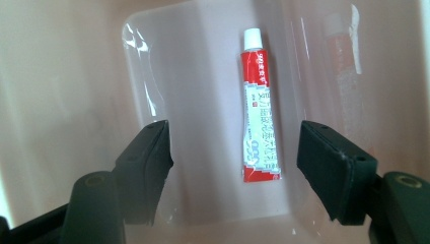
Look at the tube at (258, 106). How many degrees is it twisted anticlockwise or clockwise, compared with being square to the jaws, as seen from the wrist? 5 deg anticlockwise
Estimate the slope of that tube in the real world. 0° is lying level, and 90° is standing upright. 0 deg
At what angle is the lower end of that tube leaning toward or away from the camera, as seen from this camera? 4 deg away from the camera
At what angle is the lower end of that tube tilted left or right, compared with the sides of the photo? 4 deg right
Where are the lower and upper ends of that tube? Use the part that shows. (262, 182) and (253, 28)
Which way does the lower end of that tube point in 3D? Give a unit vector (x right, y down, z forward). x=0.08, y=0.99, z=0.11
